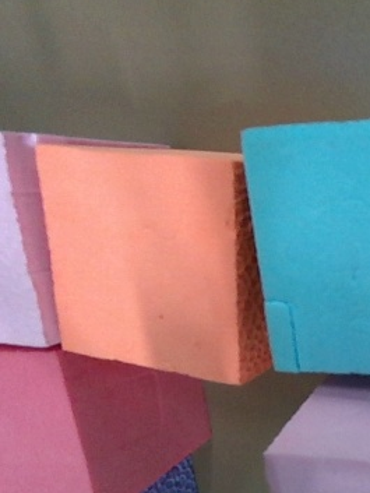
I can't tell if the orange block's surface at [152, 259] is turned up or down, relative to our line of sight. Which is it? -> down
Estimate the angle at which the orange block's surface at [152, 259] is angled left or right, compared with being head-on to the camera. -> left by 42 degrees
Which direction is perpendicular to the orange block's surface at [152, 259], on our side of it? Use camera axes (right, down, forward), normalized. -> [-0.63, 0.14, -0.76]
